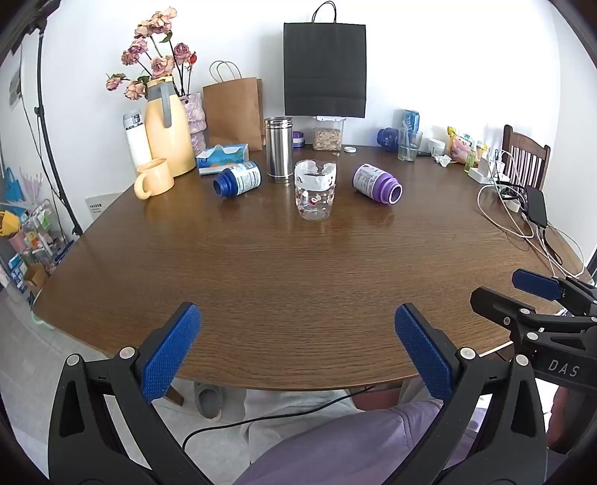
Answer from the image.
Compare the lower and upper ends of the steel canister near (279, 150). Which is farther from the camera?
lower
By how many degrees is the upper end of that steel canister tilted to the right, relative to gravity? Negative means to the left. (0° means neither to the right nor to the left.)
-1
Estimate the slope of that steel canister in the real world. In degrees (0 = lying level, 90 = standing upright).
87°
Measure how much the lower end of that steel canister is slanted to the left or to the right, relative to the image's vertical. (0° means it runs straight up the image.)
right by 4°
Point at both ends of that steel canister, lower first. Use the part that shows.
(282, 183) and (277, 116)
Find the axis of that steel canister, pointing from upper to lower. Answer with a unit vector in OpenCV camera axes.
x=0.04, y=0.80, z=0.60
